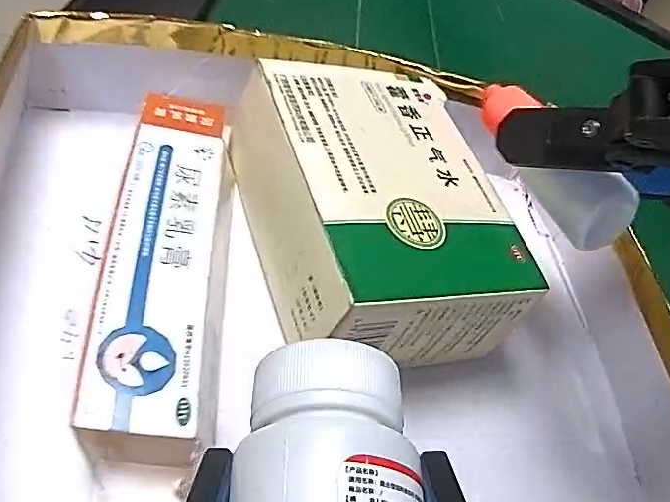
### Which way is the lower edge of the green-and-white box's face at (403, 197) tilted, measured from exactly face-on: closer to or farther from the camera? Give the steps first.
Normal (right, down, forward): (0.34, -0.60, -0.72)
Result: Closer.

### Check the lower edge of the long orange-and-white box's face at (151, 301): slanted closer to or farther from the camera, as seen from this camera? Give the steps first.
Normal (right, down, forward): (0.28, -0.64, -0.72)
Result: Closer.

